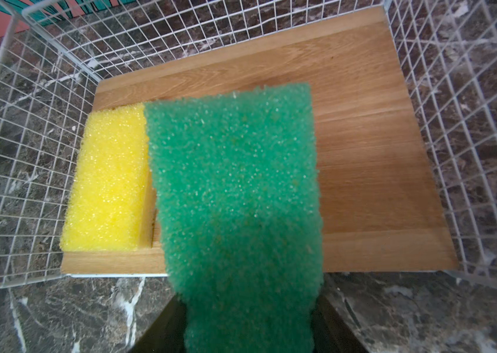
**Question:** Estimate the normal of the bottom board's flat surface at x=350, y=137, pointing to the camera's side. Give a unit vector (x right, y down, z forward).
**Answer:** [-0.23, -0.29, -0.93]

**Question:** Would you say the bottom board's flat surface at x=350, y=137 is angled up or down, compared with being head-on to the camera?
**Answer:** up

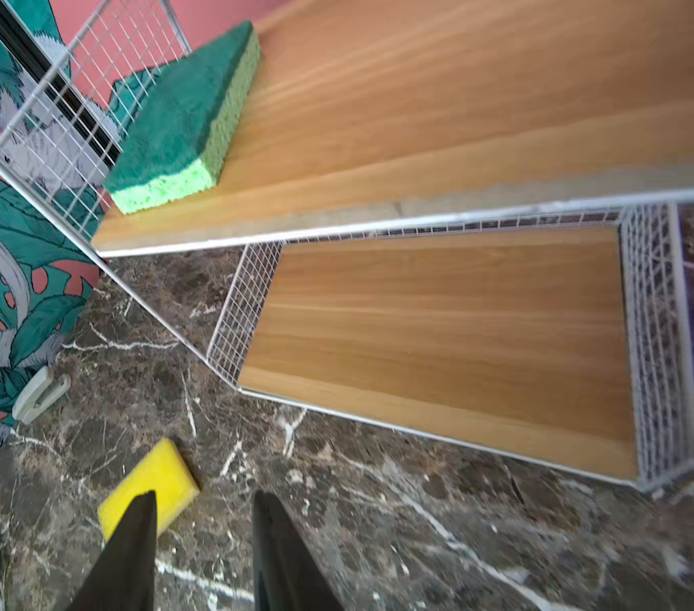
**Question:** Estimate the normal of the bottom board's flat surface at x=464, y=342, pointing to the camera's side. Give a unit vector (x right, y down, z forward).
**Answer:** [-0.20, -0.53, -0.83]

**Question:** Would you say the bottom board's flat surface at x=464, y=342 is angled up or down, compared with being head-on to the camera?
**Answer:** up

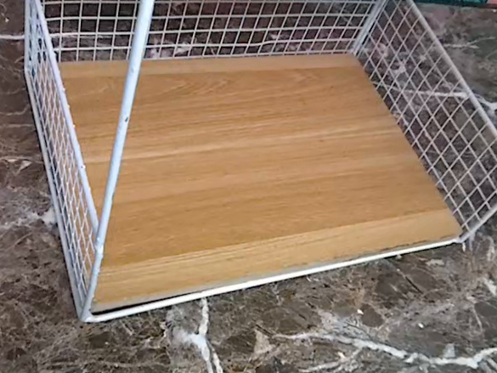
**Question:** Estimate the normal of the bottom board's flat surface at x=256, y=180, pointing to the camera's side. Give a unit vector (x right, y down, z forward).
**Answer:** [0.30, -0.61, -0.73]

